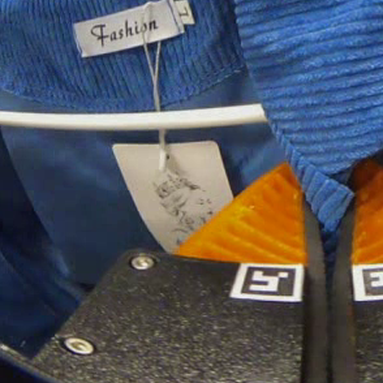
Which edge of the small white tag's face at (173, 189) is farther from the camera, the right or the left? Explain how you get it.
Normal (right, down, forward): (-0.27, 0.53, -0.81)
Result: left

